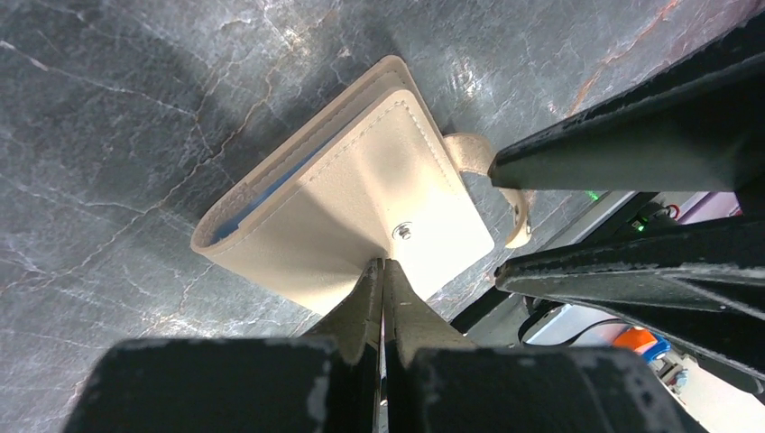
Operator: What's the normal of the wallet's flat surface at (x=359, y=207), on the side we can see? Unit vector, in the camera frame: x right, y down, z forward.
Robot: (0.44, 0.62, -0.65)
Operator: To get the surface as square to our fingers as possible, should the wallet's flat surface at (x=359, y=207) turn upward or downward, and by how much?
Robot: turn it 7 deg down
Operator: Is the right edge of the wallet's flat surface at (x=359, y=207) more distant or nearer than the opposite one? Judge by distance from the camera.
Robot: more distant
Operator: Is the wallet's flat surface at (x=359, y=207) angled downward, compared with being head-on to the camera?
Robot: yes
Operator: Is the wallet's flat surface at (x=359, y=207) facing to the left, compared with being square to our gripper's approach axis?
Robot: no
